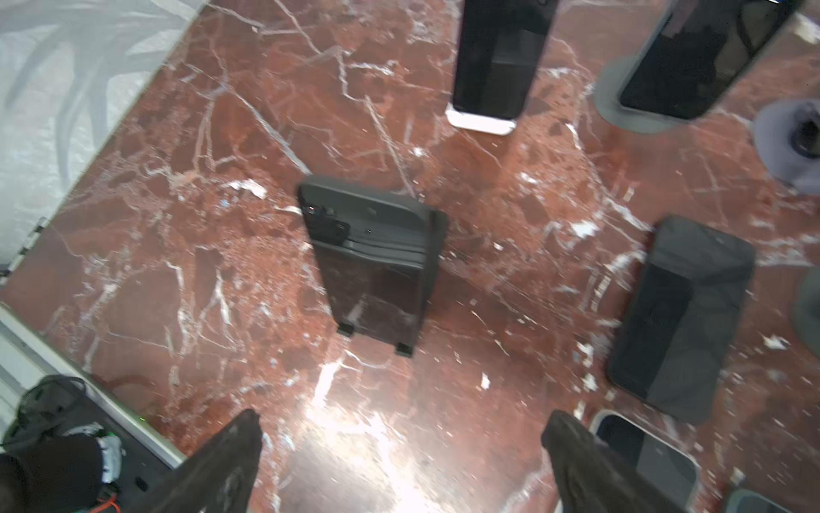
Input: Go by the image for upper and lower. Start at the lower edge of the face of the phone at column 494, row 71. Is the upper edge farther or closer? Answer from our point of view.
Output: Closer.
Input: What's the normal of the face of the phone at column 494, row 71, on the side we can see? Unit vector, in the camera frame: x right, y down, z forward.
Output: (-0.29, 0.82, -0.50)
